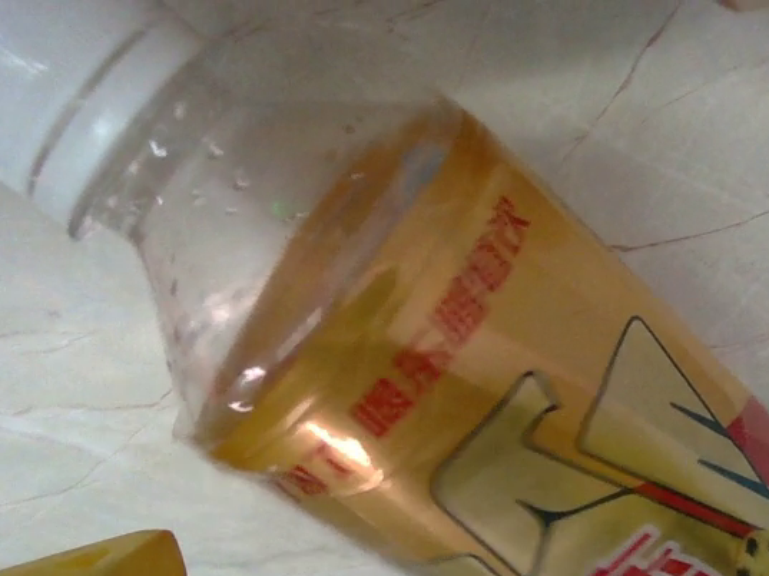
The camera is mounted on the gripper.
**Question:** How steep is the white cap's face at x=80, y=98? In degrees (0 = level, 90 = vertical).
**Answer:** 0 degrees

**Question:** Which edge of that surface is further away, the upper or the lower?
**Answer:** Lower

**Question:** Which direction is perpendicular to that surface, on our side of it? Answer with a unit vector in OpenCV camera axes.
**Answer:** (-0.06, 0.55, -0.84)

